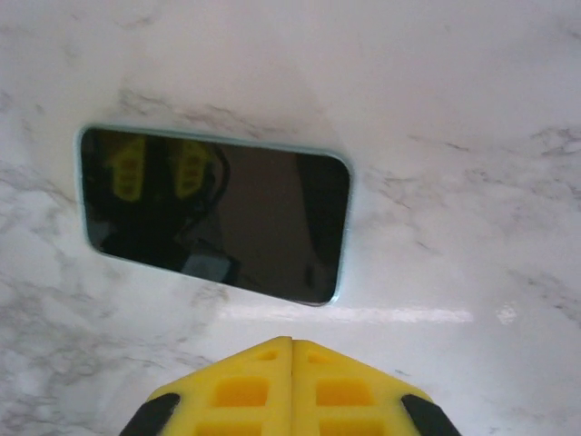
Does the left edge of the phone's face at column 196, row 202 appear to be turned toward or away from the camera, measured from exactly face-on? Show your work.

Normal (right, down, forward): (-0.25, 0.24, -0.94)
Result: Away.

